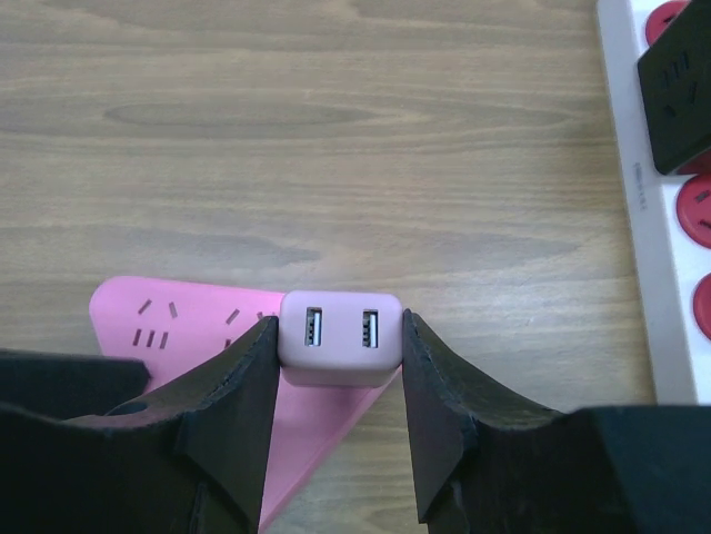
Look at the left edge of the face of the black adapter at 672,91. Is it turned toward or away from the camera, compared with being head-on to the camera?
away from the camera
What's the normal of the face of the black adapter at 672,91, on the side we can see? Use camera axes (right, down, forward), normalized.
x=-1.00, y=0.06, z=0.06
